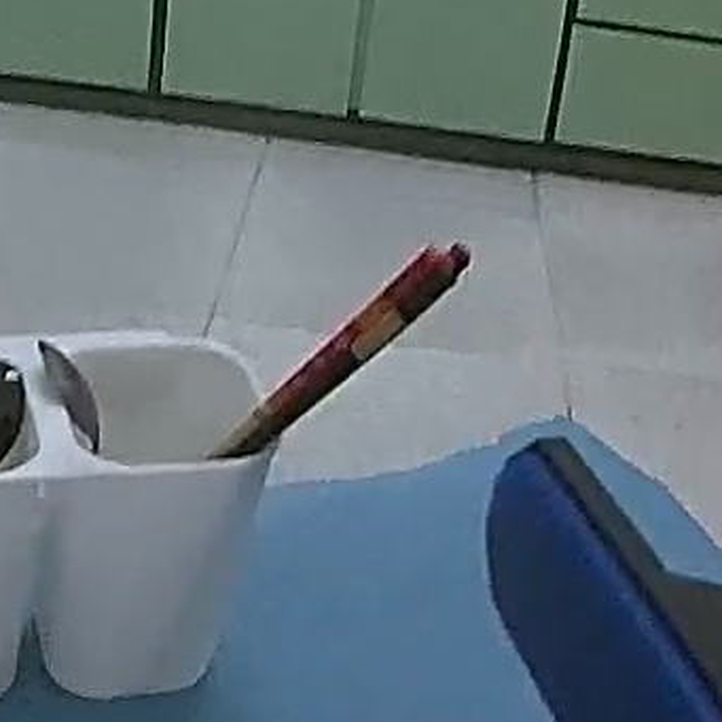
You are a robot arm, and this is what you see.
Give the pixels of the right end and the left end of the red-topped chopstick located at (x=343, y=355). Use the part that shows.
(x=462, y=242) and (x=219, y=464)
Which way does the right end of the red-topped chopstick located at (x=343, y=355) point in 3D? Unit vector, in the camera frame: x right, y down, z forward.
[0.62, -0.55, -0.57]
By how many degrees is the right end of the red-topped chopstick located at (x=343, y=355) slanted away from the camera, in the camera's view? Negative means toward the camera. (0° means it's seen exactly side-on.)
-36
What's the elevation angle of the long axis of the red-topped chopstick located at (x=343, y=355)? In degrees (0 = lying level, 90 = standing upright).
58°
